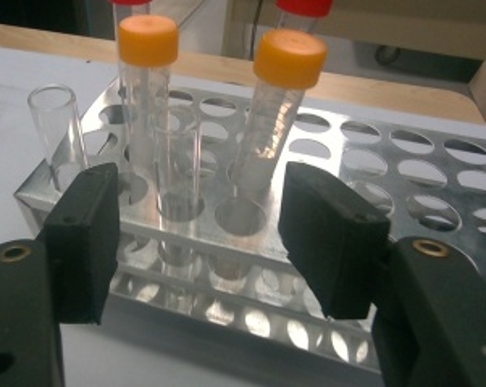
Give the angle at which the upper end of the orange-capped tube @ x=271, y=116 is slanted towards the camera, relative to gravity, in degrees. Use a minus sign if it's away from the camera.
1
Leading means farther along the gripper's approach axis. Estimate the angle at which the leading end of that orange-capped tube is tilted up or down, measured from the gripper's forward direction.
down by 60 deg
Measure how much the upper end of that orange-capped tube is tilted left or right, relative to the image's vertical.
right by 18 deg
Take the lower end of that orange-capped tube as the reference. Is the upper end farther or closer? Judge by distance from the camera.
closer
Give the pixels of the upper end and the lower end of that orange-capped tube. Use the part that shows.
x=299, y=31 and x=247, y=191
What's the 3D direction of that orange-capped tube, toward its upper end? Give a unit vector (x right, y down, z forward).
x=0.21, y=-0.66, z=-0.72
